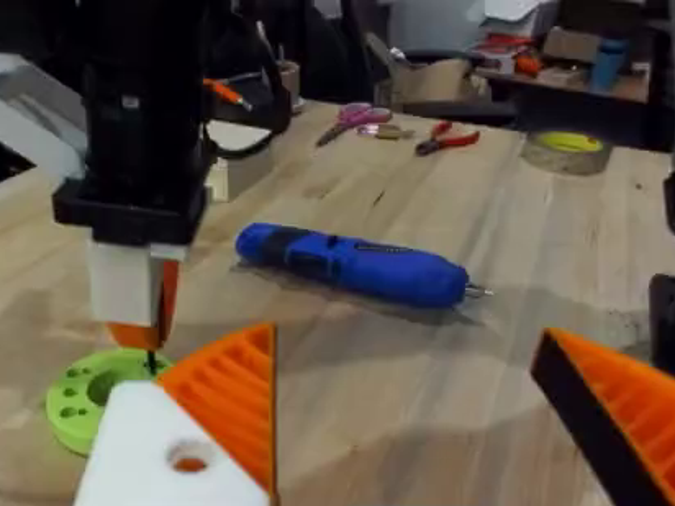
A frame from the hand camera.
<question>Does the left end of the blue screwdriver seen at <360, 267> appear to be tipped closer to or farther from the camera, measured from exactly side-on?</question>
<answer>farther</answer>
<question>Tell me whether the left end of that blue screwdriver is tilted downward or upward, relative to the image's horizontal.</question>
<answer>up</answer>
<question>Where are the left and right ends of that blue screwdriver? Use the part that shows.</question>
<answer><237, 237> and <491, 298></answer>
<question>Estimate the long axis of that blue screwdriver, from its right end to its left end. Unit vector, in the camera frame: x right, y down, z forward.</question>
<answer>x=-0.92, y=-0.22, z=0.31</answer>
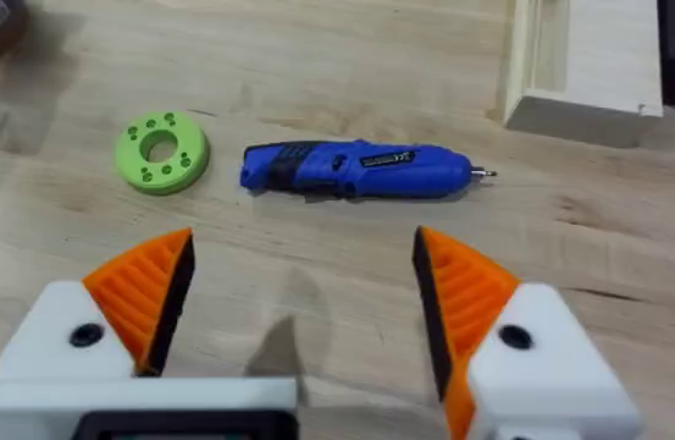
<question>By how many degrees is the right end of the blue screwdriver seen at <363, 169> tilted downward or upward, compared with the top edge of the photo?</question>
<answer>1° down</answer>
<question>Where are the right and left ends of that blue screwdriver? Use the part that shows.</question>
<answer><496, 173> and <241, 166></answer>
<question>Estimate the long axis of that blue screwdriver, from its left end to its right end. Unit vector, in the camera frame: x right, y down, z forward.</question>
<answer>x=1.00, y=0.04, z=-0.04</answer>
